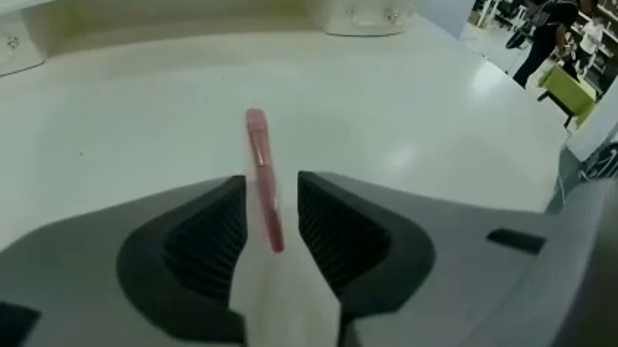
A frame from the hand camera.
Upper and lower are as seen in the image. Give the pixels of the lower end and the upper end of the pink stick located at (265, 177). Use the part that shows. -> (277, 252) and (254, 108)
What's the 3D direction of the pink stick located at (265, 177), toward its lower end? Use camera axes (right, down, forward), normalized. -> (0.27, 0.86, -0.44)
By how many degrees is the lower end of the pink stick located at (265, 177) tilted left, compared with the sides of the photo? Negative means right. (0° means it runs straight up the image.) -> -9
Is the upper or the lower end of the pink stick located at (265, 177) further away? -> upper
